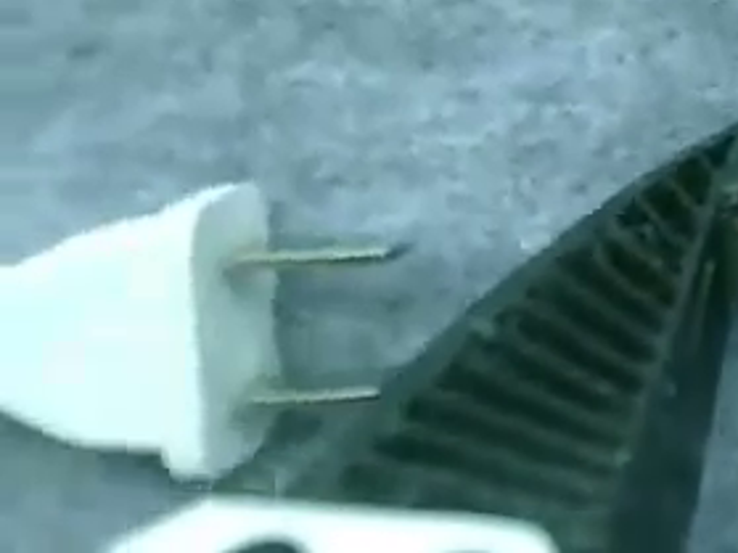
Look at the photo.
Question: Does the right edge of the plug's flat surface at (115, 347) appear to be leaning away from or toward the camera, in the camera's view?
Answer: Toward.

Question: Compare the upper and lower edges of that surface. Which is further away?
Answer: Lower.

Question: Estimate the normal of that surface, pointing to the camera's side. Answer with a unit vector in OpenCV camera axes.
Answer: (-0.44, 0.27, -0.86)

